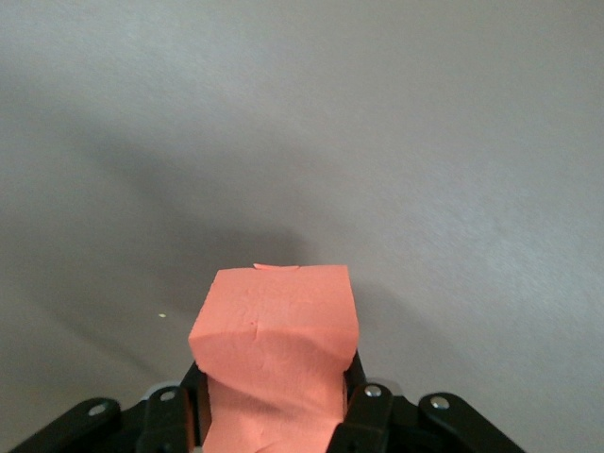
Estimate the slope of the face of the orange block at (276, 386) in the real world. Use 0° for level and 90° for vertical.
11 degrees.

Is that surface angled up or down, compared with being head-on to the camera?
Down.

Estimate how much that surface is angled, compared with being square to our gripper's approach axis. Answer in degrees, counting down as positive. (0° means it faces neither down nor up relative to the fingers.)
7

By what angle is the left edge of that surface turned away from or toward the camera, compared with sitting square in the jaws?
0 degrees.

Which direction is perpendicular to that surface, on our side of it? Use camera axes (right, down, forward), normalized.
[0.01, 0.23, -0.97]

